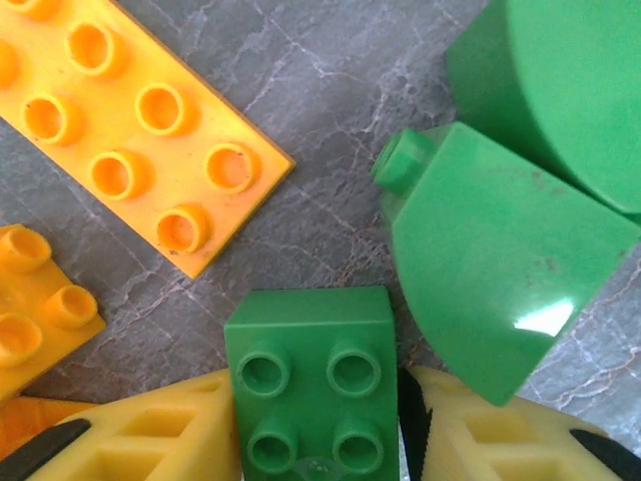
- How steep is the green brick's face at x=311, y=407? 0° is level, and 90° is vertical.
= 3°.
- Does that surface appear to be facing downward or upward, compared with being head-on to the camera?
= Down.
